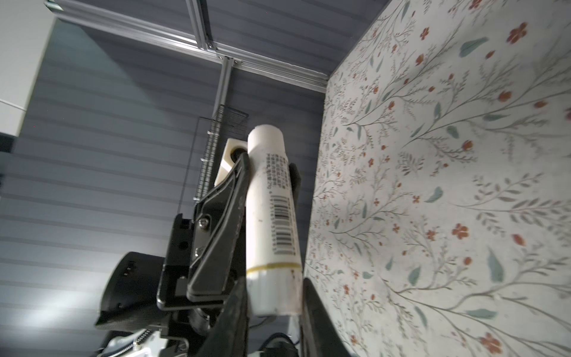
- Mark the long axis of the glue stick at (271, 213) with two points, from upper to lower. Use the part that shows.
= (264, 124) and (278, 317)
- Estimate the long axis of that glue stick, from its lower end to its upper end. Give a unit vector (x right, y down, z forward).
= (-0.11, -0.86, 0.50)
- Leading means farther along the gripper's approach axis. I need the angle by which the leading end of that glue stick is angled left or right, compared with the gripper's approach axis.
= left by 5°
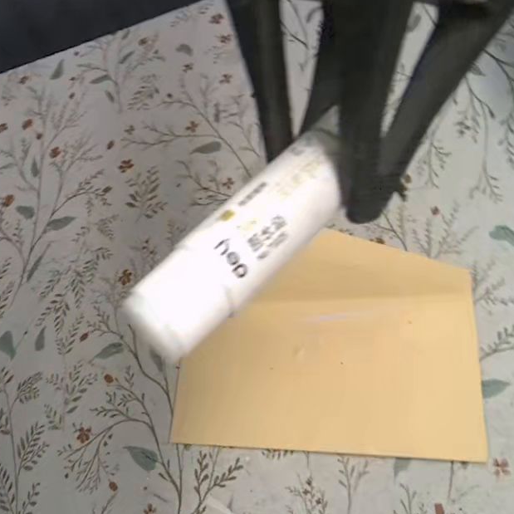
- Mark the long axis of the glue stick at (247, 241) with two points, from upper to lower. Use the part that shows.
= (353, 135) and (147, 341)
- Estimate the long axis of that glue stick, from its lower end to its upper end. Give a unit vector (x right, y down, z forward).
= (0.67, -0.64, 0.38)
